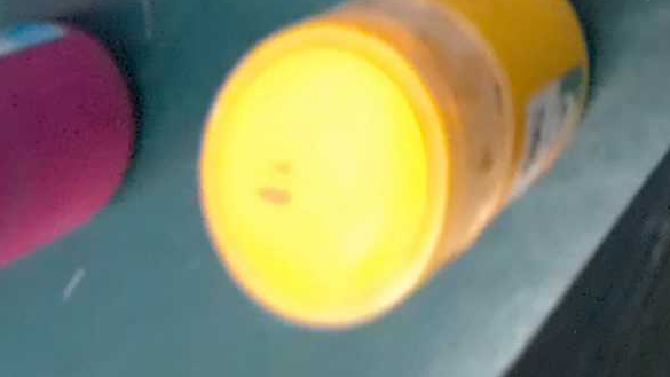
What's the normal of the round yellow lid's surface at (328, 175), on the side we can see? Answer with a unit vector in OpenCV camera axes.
(-0.58, 0.35, -0.73)

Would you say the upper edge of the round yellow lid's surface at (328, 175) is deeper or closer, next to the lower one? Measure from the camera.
closer

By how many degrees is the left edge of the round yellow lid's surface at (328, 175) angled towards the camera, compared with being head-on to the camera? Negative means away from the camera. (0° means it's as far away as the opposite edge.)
-39

